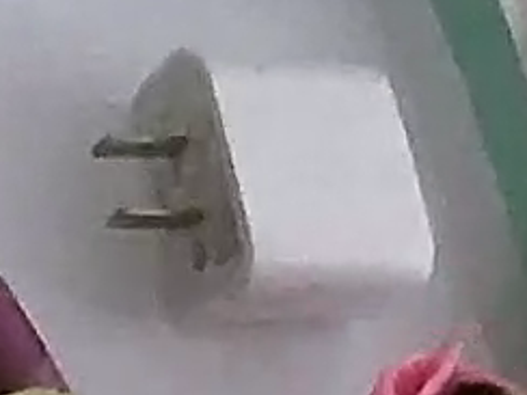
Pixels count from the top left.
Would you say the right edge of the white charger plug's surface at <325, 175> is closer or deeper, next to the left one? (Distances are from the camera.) Deeper.
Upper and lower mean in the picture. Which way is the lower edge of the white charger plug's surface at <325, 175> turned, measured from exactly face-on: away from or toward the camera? Toward the camera.
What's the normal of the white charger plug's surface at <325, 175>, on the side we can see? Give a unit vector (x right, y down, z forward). [0.57, -0.34, -0.75]
